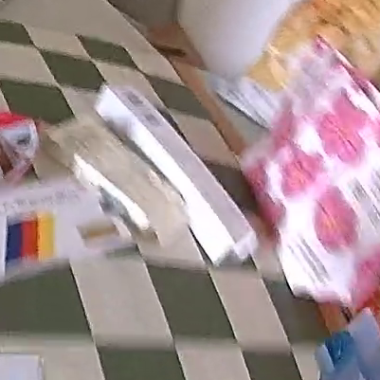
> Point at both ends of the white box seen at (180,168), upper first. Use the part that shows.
(106,84) and (245,259)
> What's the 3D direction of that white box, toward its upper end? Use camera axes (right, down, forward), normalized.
x=-0.57, y=-0.72, z=0.39
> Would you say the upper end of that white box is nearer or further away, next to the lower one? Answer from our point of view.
Further away.
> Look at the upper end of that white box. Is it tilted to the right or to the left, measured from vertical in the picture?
Left.
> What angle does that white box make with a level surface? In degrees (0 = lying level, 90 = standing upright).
0 deg.
